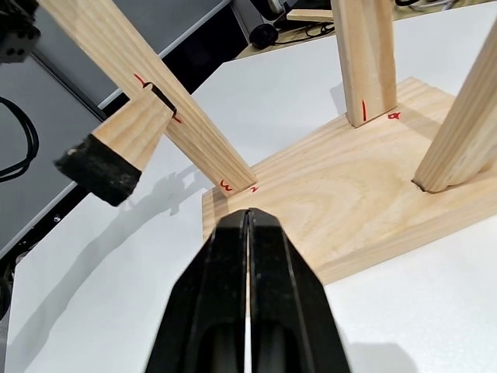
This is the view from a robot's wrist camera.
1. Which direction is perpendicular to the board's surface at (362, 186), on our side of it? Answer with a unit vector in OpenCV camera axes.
x=-0.49, y=-0.63, z=-0.60
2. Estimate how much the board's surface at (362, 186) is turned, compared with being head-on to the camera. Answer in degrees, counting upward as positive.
40
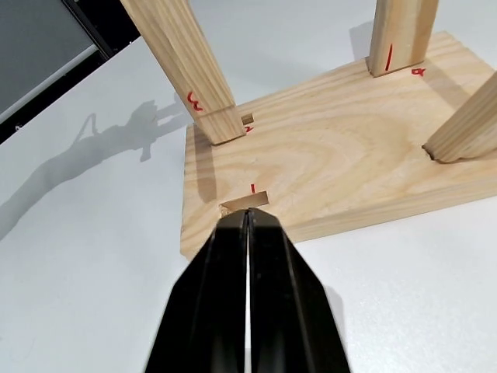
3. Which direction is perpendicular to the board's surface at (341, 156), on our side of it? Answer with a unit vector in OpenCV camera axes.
x=-0.33, y=-0.55, z=-0.77
